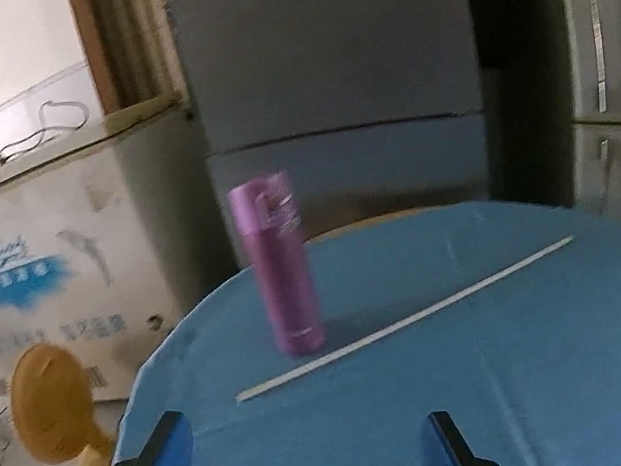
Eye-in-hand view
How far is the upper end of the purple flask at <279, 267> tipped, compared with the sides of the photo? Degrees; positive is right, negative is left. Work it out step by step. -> Ends: upper <254, 178>; lower <304, 356>
Result: -16
